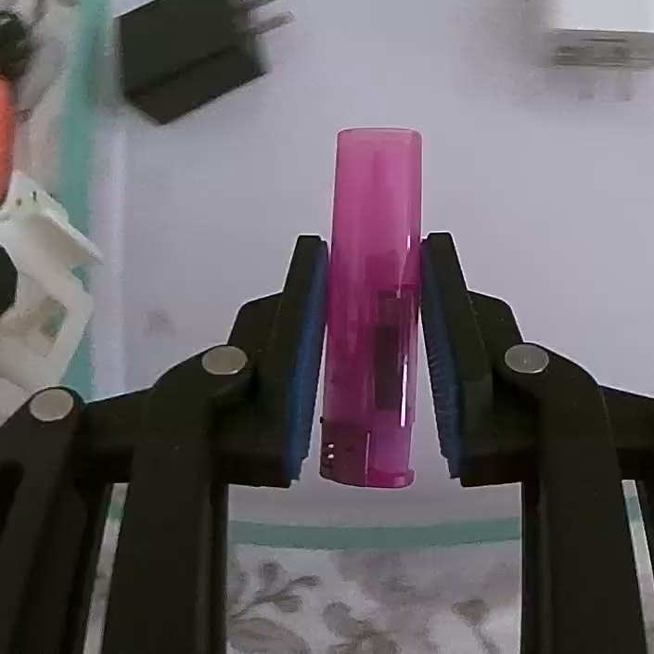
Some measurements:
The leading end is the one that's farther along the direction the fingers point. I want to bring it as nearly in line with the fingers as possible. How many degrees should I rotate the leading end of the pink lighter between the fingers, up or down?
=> Turn it 56 degrees down
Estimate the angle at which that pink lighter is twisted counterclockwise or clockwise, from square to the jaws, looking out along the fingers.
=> 2 degrees clockwise
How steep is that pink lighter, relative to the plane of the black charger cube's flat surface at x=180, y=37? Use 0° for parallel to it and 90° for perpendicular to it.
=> 4 degrees
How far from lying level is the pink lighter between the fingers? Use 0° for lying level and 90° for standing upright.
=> 2 degrees
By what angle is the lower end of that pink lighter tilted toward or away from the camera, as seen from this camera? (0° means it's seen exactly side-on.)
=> 1 degree away from the camera
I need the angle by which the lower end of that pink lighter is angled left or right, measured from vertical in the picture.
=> 2 degrees left
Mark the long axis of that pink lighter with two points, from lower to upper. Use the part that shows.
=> x=366, y=486 and x=375, y=128
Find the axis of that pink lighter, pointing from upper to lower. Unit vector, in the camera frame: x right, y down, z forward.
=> [-0.04, 1.00, 0.05]
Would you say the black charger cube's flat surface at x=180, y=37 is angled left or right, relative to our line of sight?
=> Left
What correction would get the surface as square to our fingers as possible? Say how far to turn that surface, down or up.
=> Turn it 39 degrees down
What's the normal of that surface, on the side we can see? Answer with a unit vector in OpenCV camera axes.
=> [-0.26, -0.02, -0.97]
